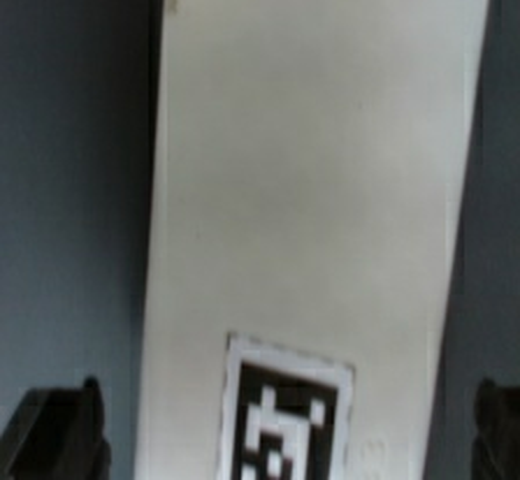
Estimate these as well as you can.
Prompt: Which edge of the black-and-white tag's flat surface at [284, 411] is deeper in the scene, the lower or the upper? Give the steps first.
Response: Normal (right, down, forward): x=-0.01, y=0.13, z=-0.99
Result: lower

